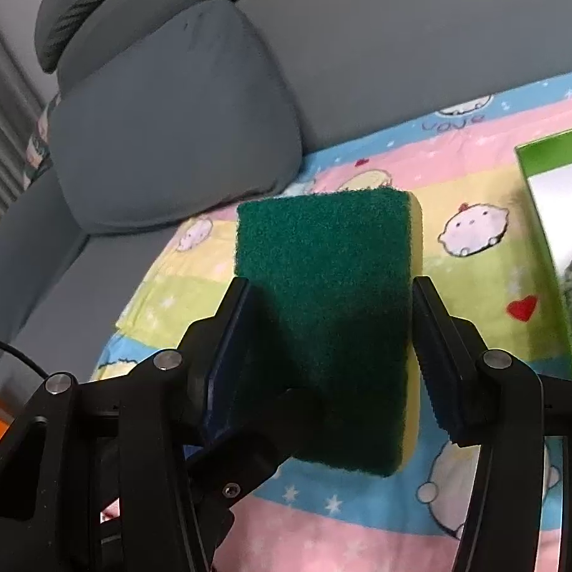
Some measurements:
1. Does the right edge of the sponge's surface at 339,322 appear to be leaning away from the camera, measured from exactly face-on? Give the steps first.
Normal (right, down, forward): [-0.49, 0.00, -0.87]
Result: No
